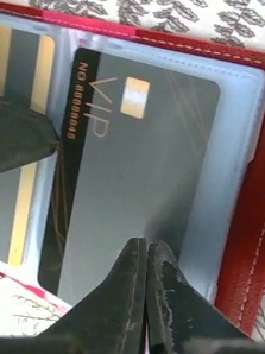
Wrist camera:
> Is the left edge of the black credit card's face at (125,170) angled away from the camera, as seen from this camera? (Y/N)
Y
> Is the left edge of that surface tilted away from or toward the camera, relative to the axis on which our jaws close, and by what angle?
Away from the camera by 31°
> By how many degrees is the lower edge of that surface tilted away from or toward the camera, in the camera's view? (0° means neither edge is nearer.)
Away from the camera by 6°
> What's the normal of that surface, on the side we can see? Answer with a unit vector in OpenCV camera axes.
[-0.56, 0.10, -0.82]
